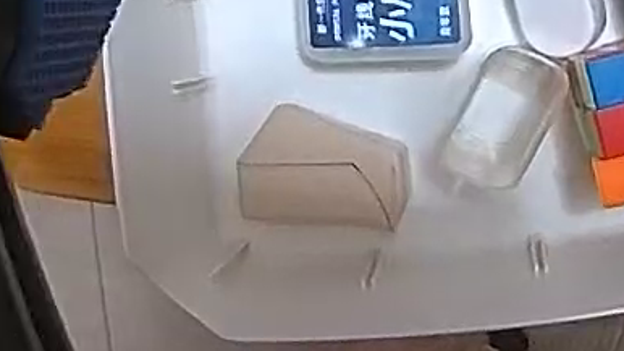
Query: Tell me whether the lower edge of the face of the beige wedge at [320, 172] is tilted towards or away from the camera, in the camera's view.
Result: Away
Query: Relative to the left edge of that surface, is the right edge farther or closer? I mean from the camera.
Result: Closer
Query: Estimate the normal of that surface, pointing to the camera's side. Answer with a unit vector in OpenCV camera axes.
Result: x=-0.15, y=0.17, z=-0.97
